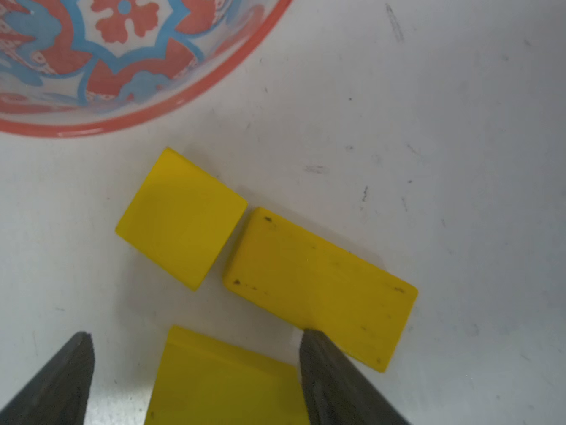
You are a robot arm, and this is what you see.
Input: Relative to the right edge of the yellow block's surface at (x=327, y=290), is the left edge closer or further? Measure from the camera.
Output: closer
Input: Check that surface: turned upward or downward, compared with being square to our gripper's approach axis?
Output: up
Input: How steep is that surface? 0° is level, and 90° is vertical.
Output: 2 deg
